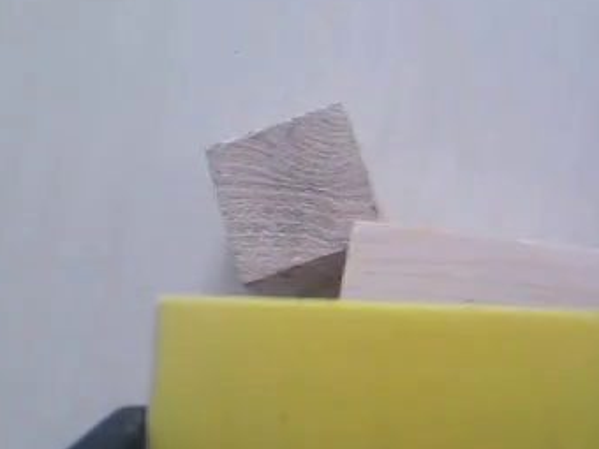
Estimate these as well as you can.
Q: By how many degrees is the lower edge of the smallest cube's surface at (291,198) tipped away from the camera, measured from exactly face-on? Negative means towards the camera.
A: -16
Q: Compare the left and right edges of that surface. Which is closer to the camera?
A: the right edge
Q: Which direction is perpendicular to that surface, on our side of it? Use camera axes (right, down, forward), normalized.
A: x=-0.20, y=-0.24, z=-0.95
